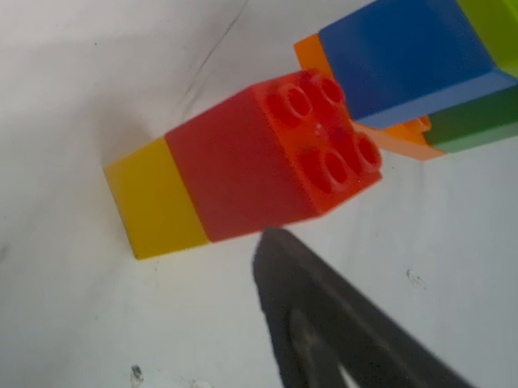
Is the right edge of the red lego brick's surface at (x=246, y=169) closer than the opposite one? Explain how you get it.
Normal (right, down, forward): [-0.55, 0.32, -0.77]
Result: yes
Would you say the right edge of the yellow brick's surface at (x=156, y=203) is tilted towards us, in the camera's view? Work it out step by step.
Normal (right, down, forward): [-0.57, 0.31, -0.76]
Result: yes
